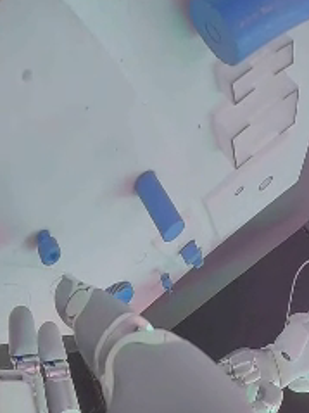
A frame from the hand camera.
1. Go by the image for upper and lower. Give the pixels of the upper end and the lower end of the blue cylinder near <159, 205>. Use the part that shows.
<140, 175> and <176, 235>
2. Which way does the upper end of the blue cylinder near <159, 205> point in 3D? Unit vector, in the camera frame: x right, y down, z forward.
x=-0.47, y=-0.67, z=0.58
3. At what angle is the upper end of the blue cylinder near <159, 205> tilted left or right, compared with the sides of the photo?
31° left
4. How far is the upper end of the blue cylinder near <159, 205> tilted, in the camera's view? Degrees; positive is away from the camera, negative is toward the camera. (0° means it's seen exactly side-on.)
35
